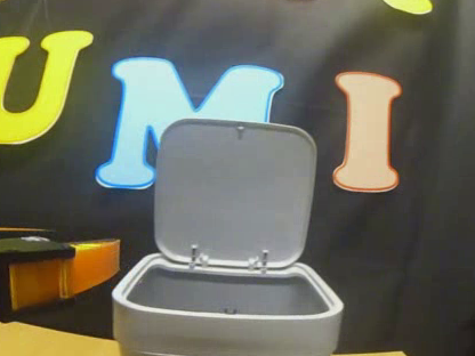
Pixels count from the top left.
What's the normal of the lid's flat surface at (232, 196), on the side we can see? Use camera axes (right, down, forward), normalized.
x=0.13, y=0.18, z=-0.97

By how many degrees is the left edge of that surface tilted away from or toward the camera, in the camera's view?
toward by 7°

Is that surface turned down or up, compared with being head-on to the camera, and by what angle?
down by 14°

